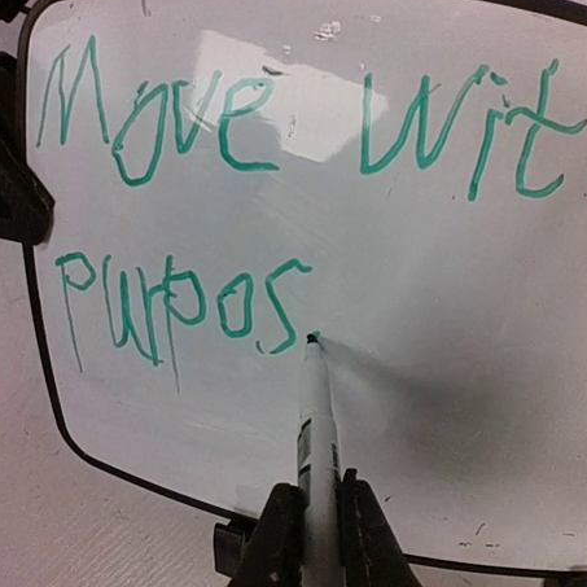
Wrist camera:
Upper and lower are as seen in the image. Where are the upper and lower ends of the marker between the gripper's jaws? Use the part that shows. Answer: (312,333) and (325,586)
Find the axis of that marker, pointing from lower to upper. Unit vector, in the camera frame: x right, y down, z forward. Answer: (0.01, -0.51, 0.86)
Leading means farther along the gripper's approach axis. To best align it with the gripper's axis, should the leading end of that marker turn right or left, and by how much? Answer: Turn it 2° right
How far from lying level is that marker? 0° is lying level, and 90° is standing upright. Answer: 25°
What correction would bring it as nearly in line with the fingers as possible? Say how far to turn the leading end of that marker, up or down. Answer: Turn it 2° down
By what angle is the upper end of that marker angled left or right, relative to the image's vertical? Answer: 3° left
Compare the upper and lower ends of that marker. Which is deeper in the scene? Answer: The upper end
